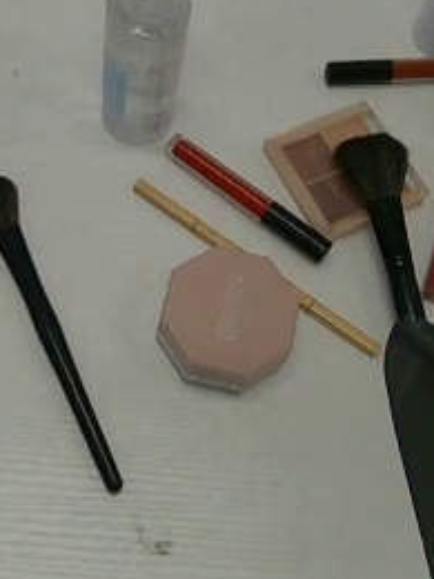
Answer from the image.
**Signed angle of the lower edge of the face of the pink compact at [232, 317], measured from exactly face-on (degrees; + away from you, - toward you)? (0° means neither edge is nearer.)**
-20

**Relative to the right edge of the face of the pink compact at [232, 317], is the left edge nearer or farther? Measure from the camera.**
Nearer

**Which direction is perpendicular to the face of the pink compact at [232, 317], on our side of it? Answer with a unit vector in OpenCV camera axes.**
x=0.13, y=-0.37, z=-0.92

